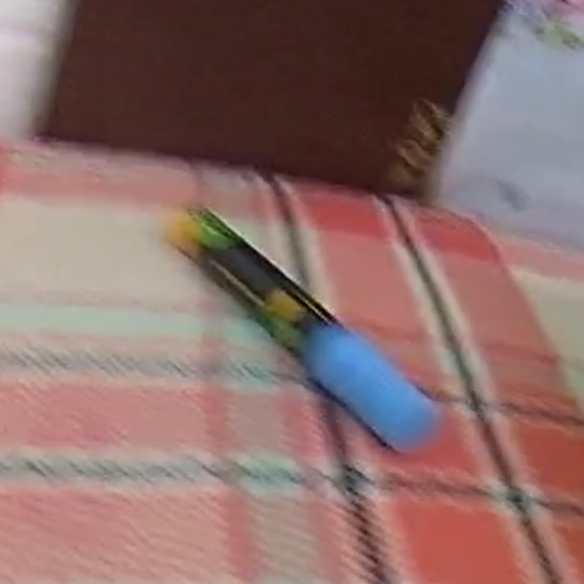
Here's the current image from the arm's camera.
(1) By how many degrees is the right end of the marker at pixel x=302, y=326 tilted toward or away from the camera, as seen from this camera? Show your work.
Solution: Ends: right x=424, y=442; left x=177, y=214
Axis, left to right (right, down, forward): [0.50, 0.47, -0.73]
Result: toward the camera by 47 degrees
